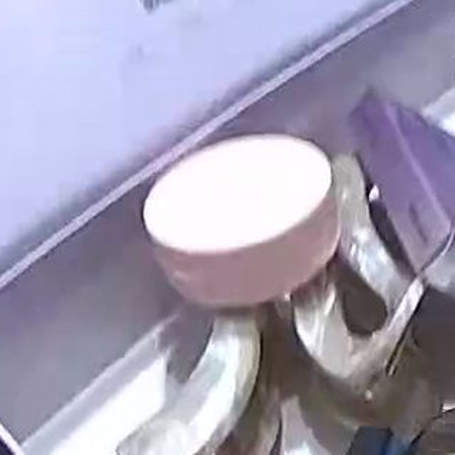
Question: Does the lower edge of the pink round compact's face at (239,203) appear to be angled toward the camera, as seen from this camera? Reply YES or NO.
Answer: YES

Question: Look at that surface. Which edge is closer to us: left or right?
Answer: the right edge

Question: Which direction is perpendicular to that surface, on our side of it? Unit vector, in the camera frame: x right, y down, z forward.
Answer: x=-0.21, y=-0.76, z=-0.61

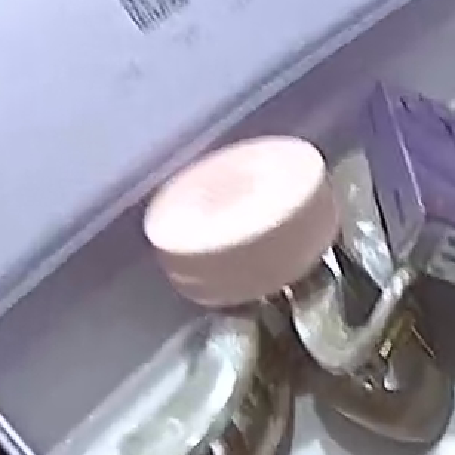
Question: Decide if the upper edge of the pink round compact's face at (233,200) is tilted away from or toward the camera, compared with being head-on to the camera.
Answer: away from the camera

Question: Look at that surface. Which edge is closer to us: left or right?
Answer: the right edge

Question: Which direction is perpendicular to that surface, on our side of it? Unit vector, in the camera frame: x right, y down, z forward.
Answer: x=-0.34, y=-0.76, z=-0.56

